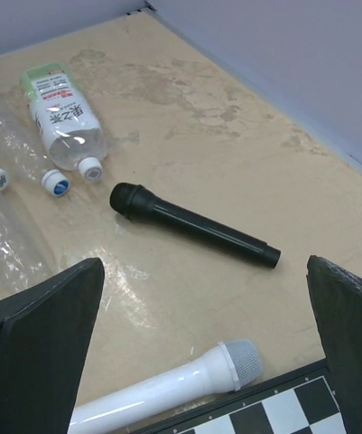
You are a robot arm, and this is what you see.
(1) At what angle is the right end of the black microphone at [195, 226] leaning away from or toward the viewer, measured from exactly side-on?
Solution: toward the viewer by 8 degrees
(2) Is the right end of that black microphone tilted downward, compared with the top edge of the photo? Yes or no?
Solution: yes
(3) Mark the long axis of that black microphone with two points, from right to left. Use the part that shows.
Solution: [278, 259] and [111, 191]
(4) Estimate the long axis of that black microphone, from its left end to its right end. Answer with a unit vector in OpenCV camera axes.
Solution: [0.91, 0.37, -0.18]
